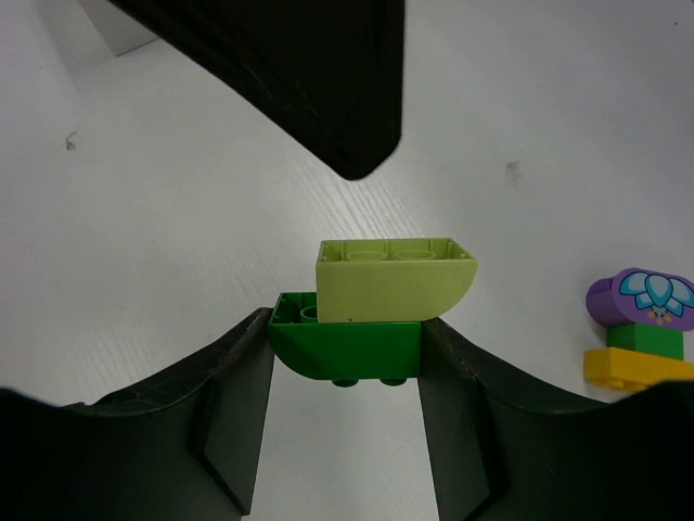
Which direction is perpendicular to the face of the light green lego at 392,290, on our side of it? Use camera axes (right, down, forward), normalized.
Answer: [0.01, 0.27, -0.96]
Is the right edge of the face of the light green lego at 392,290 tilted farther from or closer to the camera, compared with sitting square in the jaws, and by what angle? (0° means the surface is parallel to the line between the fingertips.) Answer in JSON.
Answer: {"direction": "farther", "degrees": 1}
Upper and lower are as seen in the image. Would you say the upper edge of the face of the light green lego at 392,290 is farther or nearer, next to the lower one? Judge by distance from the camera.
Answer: Nearer.
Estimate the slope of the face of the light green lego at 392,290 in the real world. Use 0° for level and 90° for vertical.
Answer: 32°.
